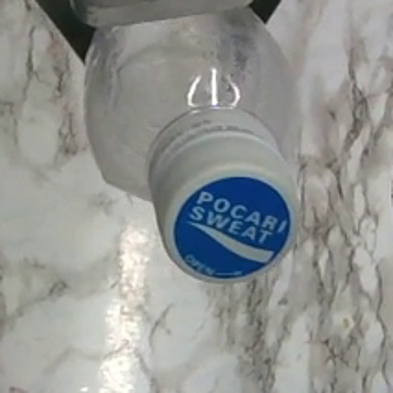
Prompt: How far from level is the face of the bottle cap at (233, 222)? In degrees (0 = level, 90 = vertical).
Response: 25°

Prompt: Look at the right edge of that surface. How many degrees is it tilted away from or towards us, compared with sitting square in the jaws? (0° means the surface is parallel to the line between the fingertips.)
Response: away from us by 8°

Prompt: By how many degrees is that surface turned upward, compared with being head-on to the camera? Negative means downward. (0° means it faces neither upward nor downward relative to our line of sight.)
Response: -35

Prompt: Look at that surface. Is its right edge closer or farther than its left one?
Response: farther

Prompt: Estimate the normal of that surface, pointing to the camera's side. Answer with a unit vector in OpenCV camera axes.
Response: x=0.12, y=0.53, z=-0.84

